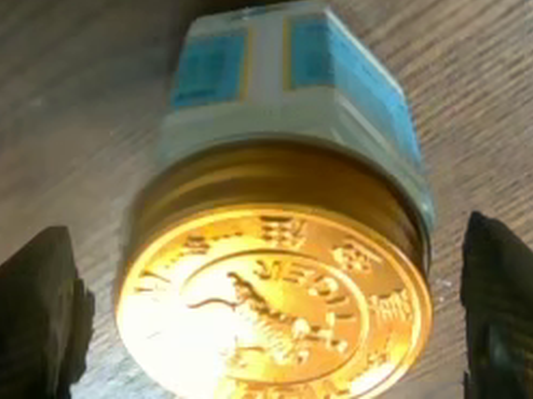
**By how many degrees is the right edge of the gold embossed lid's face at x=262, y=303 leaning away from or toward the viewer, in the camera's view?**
5° toward.

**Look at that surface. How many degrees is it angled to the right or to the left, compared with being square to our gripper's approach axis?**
4° left.

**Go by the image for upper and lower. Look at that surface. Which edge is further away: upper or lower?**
Lower.

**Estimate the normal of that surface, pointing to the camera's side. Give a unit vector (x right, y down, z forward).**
[-0.06, 0.59, -0.81]

